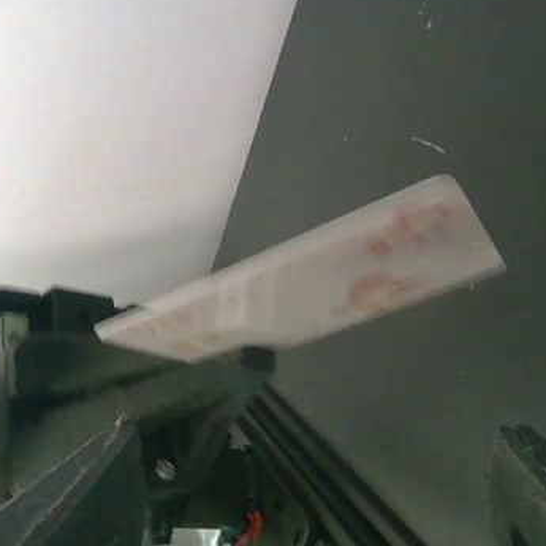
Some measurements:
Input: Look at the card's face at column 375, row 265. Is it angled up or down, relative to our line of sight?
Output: down
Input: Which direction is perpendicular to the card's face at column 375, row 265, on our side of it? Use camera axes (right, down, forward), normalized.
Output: [0.08, 0.85, -0.51]
